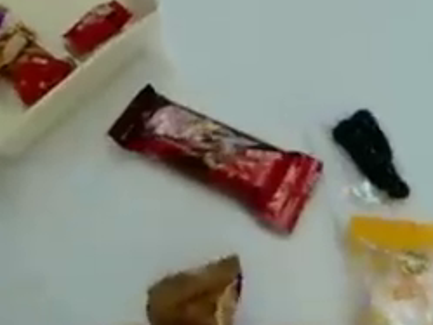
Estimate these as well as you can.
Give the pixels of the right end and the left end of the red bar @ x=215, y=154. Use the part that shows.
x=308, y=201 and x=120, y=107

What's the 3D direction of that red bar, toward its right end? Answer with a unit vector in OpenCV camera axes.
[0.87, 0.44, -0.24]

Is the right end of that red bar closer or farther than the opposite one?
closer

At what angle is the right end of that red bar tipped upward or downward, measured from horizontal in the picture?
down by 26 degrees

